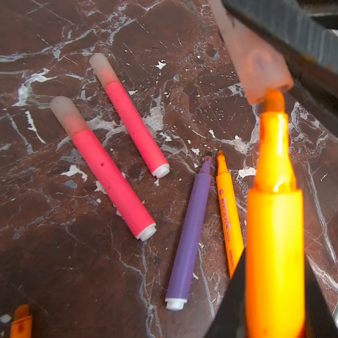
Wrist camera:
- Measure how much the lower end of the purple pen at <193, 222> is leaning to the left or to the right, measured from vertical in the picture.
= 13 deg left
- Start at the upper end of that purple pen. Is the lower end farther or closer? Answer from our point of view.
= closer
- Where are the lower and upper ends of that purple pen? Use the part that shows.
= <173, 310> and <209, 153>
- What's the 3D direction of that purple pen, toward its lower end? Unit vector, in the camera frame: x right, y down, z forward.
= x=-0.26, y=0.87, z=-0.41
